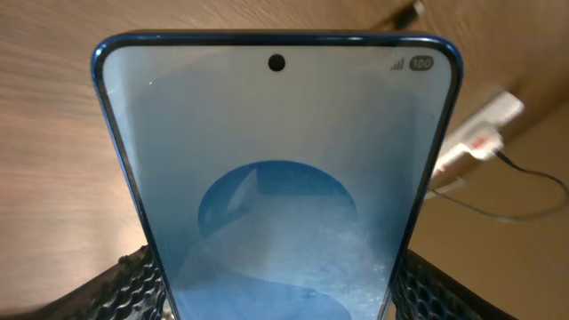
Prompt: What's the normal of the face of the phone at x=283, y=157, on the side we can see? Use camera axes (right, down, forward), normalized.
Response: x=0.01, y=0.47, z=-0.88

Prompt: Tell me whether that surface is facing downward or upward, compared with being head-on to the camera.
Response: Downward.

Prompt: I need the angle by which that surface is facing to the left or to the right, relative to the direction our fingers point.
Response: 1° to the right.

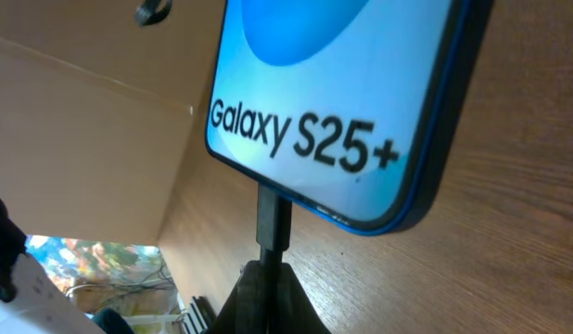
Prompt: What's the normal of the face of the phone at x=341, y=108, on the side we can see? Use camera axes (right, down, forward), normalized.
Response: x=-0.74, y=-0.10, z=-0.67

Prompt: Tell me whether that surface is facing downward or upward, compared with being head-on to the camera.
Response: Upward.

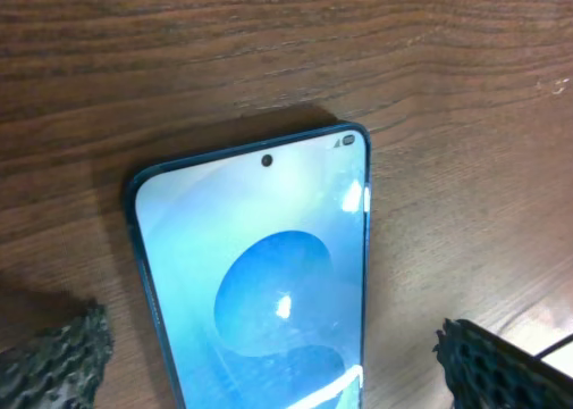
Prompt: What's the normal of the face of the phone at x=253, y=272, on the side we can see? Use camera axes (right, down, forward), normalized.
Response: x=0.53, y=0.30, z=-0.79

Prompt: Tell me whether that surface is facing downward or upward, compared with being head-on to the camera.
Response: Downward.

